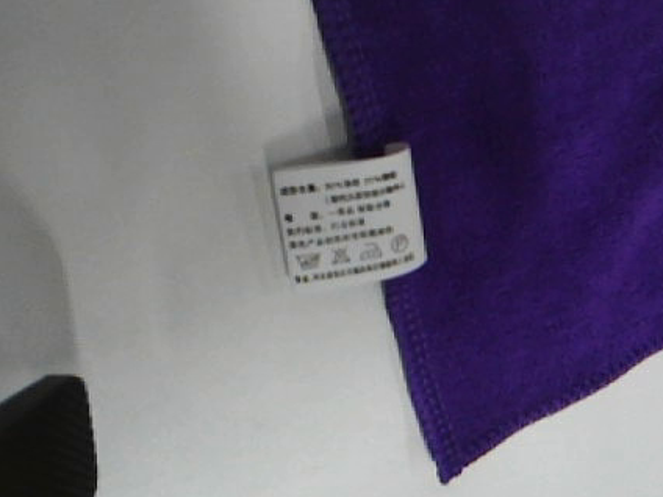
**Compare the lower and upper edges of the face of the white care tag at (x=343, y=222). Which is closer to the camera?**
upper

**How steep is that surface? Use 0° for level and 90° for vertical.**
16°

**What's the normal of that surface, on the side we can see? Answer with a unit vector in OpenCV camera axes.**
(0.11, 0.38, -0.92)

